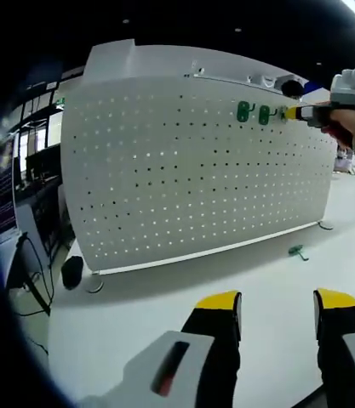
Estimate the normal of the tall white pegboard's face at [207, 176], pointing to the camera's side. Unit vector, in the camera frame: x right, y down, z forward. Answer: x=0.15, y=0.34, z=-0.93
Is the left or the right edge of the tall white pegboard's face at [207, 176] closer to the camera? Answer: the left edge
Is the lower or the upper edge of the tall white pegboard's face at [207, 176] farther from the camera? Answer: the lower edge
